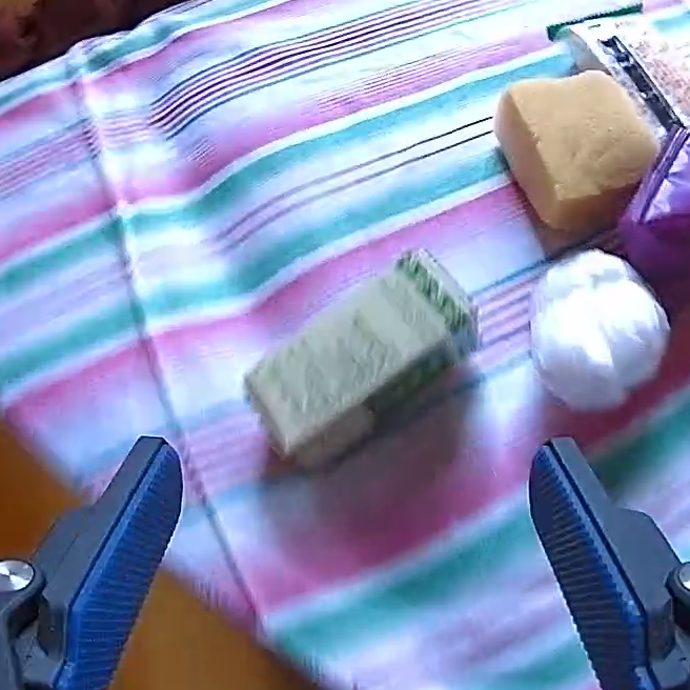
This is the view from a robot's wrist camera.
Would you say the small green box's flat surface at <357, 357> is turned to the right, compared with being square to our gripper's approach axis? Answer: No
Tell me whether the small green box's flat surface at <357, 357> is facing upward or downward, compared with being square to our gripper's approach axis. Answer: Up
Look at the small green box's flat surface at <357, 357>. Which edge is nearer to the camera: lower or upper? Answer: Lower
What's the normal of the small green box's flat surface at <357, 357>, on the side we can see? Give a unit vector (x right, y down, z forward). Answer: [-0.23, -0.29, -0.93]
